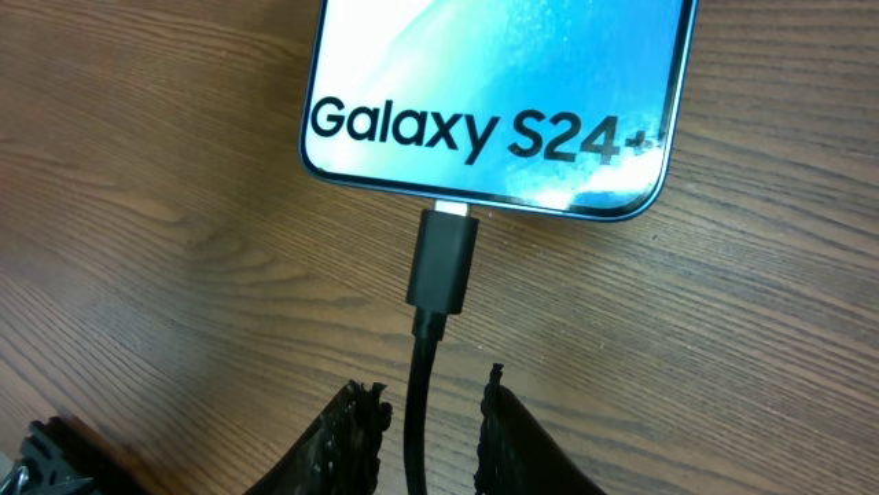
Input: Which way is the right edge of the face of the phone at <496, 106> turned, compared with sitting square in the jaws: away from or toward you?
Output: Toward.
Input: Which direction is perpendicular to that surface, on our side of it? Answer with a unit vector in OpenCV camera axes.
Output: (-0.23, 0.05, -0.97)
